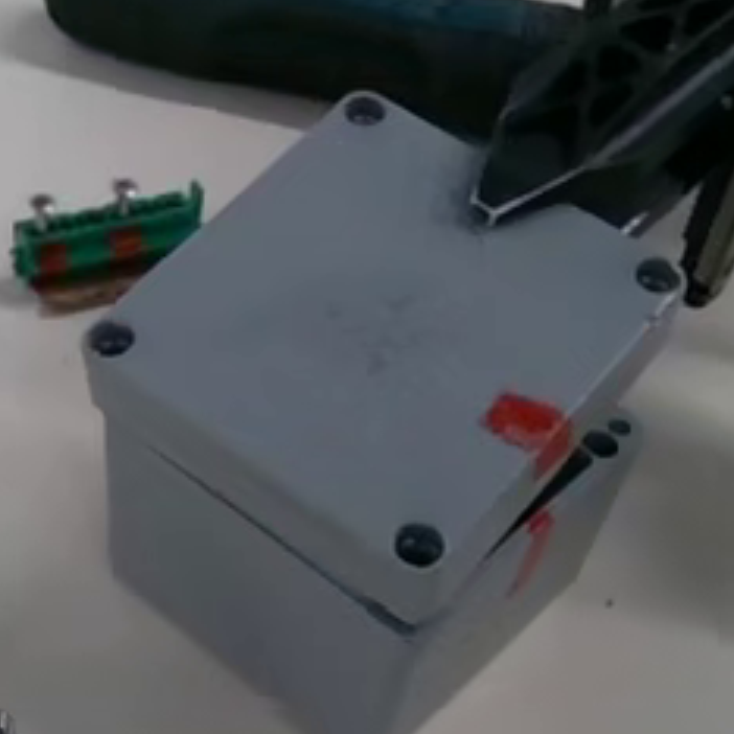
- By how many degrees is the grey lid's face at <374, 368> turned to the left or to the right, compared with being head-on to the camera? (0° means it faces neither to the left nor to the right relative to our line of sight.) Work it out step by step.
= Normal (right, down, forward): (0.06, -0.66, -0.75)
Result: To the right by 5 degrees
